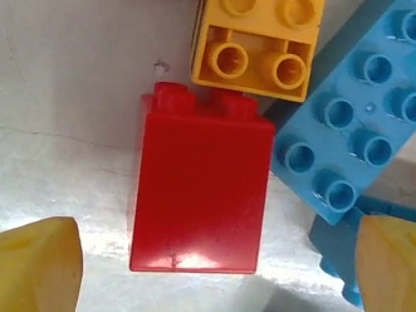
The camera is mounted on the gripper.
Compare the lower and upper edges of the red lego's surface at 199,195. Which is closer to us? upper
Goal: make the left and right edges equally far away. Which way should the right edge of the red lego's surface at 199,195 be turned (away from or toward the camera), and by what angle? turn it toward the camera by 9 deg
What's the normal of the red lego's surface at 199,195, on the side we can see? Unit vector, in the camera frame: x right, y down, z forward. [0.16, 0.28, -0.95]
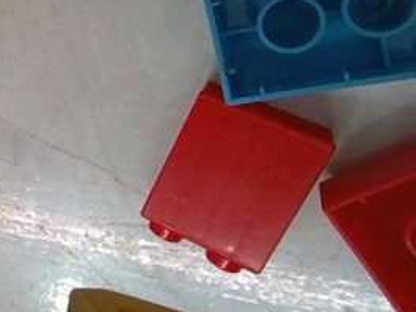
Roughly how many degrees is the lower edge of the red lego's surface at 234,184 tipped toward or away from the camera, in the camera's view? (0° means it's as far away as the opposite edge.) away by 19 deg
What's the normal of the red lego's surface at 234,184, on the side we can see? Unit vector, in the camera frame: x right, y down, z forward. [-0.11, 0.28, -0.95]
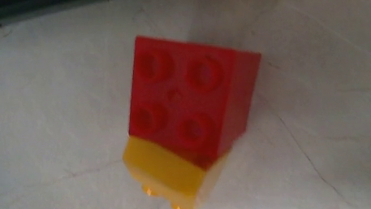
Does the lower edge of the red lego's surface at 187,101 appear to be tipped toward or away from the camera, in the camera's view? away
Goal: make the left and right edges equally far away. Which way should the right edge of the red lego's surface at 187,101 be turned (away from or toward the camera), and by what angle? turn it away from the camera by 22 deg
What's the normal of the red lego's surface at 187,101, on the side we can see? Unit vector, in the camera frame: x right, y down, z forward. [-0.38, 0.14, -0.91]
